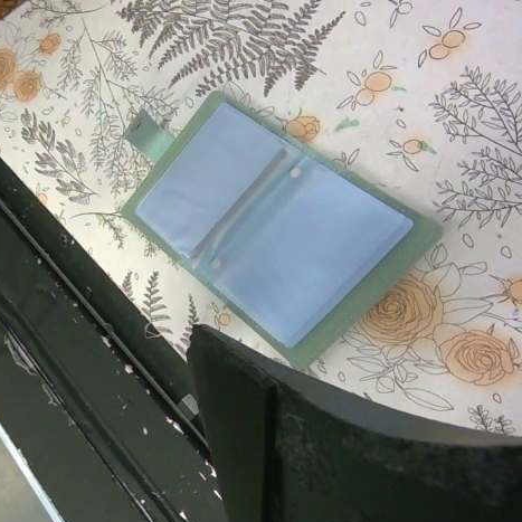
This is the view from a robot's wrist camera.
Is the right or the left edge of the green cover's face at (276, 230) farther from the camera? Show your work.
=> Normal (right, down, forward): x=-0.19, y=-0.11, z=-0.98
Result: Left
